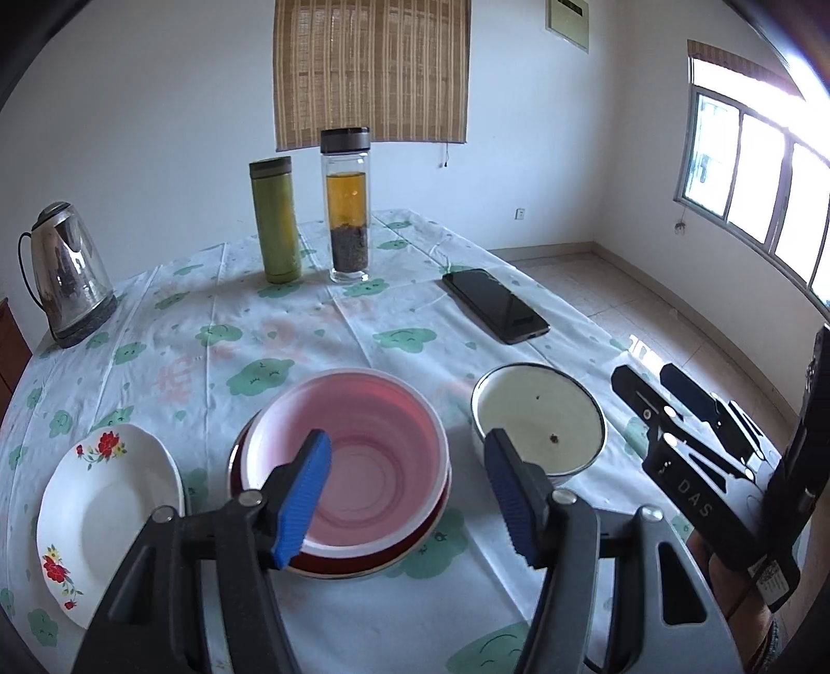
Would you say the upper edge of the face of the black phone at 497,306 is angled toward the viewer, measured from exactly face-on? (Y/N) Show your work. Normal (right, down, forward): [0.05, -0.77, -0.63]
Result: N
